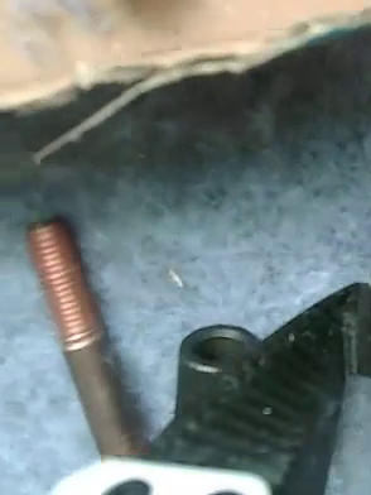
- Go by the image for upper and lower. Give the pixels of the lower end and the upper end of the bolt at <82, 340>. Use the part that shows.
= <122, 460> and <45, 222>
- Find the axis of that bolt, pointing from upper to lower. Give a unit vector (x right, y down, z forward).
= x=0.26, y=0.95, z=0.17
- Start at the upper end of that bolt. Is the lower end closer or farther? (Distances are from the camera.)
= Farther.
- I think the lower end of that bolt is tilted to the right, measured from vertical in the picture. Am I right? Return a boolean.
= True
